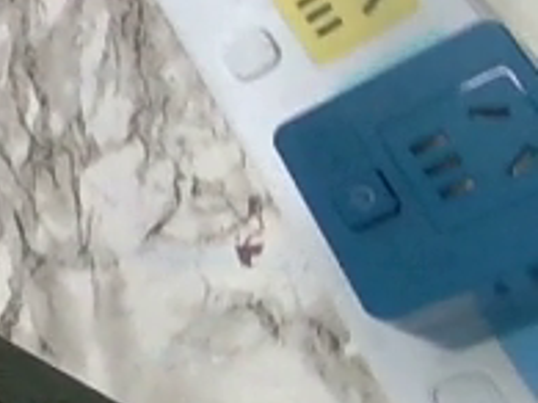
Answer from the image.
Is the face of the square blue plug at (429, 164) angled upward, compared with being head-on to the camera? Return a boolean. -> True
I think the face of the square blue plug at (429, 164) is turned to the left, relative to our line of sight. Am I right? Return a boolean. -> True
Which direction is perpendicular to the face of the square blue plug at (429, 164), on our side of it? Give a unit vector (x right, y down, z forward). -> x=-0.34, y=-0.20, z=-0.92
